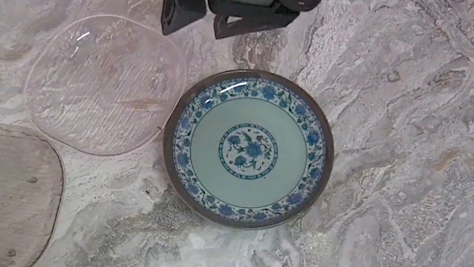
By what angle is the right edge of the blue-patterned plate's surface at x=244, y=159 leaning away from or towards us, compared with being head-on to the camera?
away by 4 degrees
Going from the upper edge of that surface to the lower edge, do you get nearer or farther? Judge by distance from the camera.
nearer
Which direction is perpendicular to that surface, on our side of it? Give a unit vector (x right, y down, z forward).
x=0.05, y=-0.51, z=-0.86
